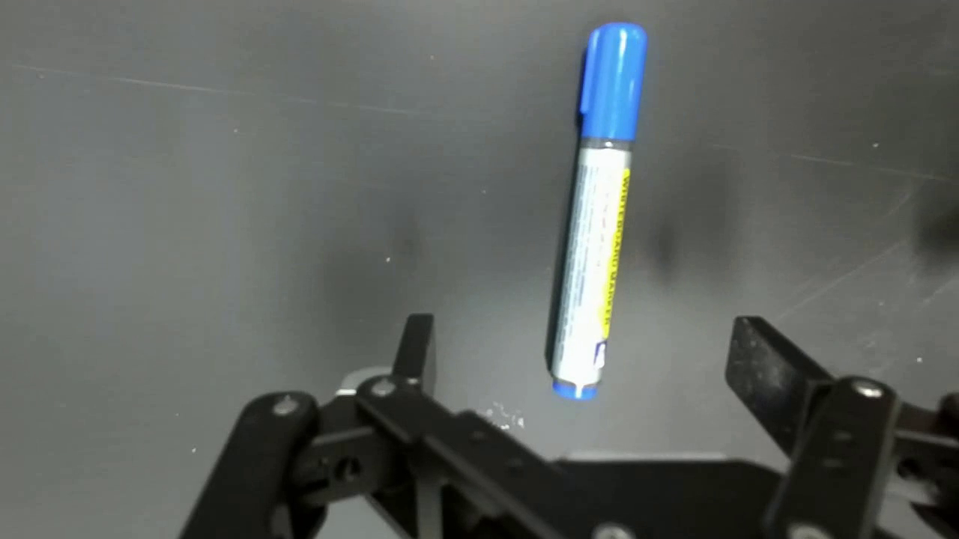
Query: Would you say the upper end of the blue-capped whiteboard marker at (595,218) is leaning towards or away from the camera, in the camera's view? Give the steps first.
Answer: Ends: upper (622,22); lower (570,398)
Axis, lower to upper (right, down, forward): [0.08, -0.97, -0.24]
Result: towards
